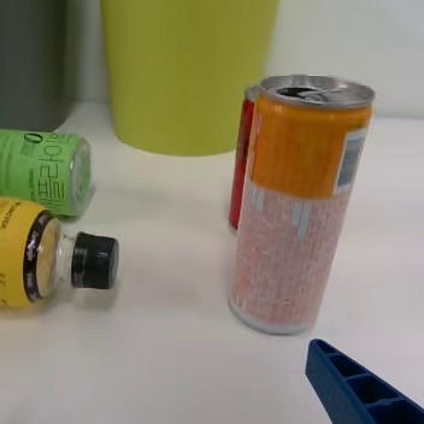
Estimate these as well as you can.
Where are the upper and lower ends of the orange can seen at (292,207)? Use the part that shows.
(316,76) and (268,332)
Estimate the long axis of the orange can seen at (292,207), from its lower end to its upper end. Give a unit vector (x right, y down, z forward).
[0.08, -0.87, -0.48]
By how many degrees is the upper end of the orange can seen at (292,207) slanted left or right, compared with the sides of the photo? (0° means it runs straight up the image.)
Right by 11 degrees
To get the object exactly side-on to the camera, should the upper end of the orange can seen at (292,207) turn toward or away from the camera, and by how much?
Turn it away from the camera by 29 degrees
